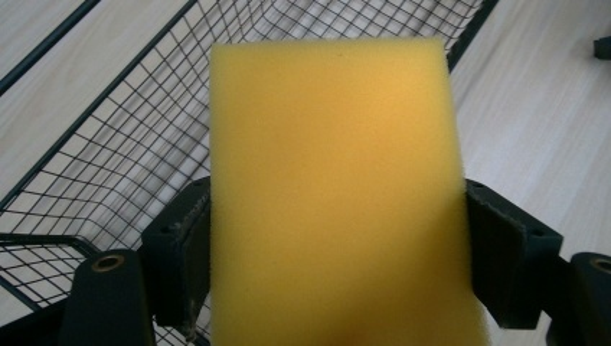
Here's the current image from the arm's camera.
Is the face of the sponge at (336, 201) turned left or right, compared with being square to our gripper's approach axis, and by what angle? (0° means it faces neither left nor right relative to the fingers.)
right by 3°
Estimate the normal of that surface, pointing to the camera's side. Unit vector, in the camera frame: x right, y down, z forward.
x=0.05, y=-0.13, z=-0.99
